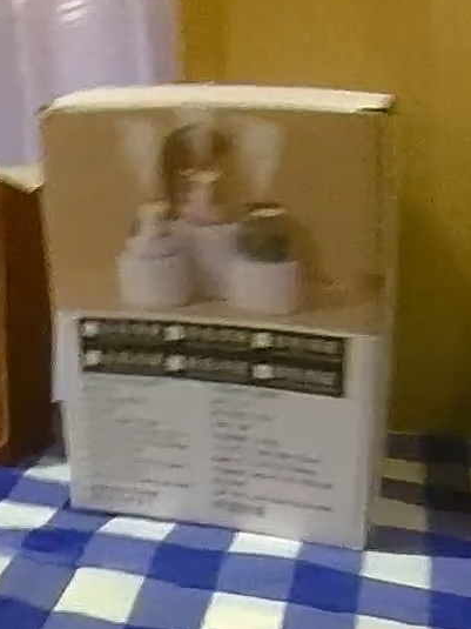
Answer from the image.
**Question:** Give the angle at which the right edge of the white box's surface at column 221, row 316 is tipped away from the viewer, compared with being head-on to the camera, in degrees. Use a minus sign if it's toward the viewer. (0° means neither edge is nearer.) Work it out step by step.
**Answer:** Normal (right, down, forward): (-0.21, 0.21, -0.96)
Result: -13

